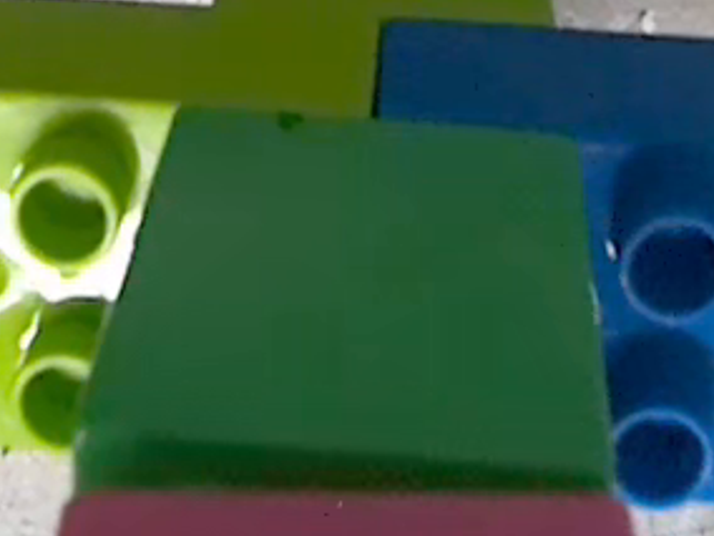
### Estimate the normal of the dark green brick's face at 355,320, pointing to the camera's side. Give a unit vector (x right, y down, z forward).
[0.04, -0.87, -0.50]

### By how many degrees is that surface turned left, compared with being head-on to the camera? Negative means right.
-5

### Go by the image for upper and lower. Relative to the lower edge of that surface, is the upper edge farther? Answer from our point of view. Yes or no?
yes

